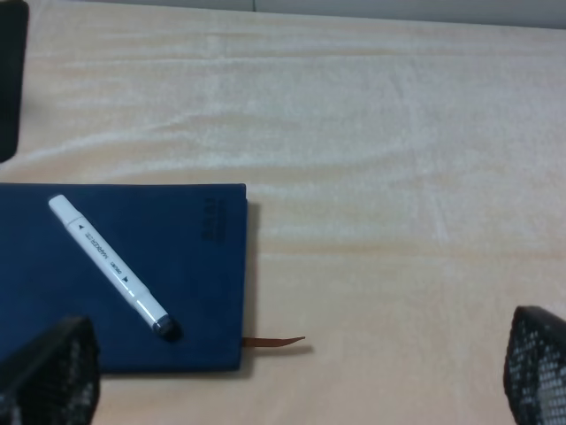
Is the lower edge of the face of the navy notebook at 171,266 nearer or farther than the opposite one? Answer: Nearer
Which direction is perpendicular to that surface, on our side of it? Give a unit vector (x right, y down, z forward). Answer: (0.00, -0.59, -0.81)
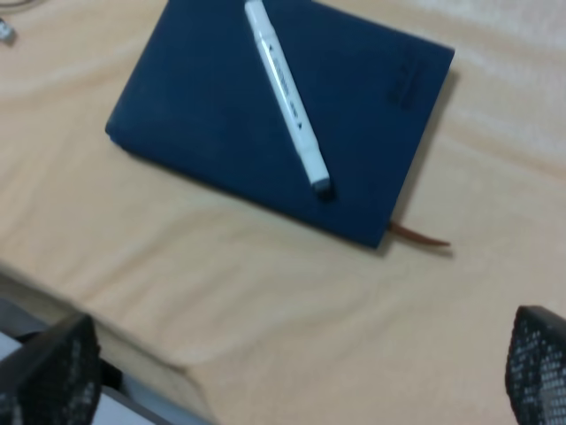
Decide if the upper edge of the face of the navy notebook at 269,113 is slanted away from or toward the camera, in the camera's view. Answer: Away
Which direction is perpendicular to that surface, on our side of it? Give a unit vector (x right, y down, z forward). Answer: (-0.05, -0.17, -0.98)
